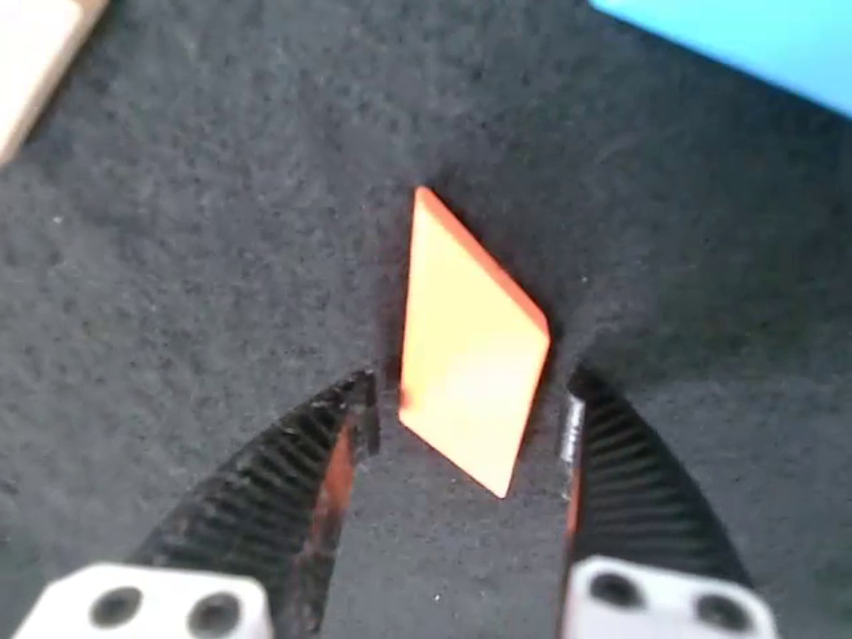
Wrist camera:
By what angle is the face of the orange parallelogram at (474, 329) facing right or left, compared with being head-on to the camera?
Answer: left by 7°
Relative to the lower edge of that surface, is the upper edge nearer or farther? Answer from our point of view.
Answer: nearer
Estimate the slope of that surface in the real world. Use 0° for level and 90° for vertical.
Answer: 6°
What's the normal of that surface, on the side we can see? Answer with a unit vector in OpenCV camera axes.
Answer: (-0.16, 0.61, -0.78)
